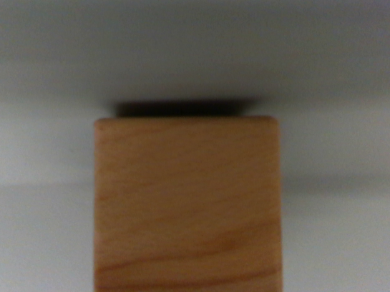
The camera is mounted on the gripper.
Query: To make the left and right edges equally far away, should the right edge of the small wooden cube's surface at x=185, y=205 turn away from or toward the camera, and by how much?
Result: turn it 3° toward the camera
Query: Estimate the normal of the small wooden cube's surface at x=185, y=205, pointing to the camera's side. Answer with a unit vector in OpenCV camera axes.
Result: (0.08, 0.01, -1.00)
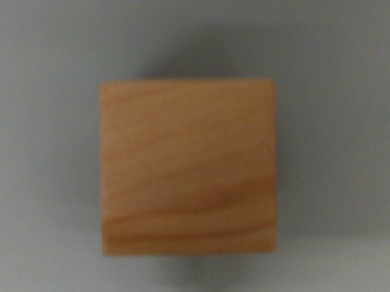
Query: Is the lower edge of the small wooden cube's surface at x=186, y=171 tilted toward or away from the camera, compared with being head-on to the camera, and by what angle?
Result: 7° away
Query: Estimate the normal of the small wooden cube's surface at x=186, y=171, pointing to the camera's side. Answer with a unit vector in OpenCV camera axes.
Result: (0.03, 0.06, -1.00)
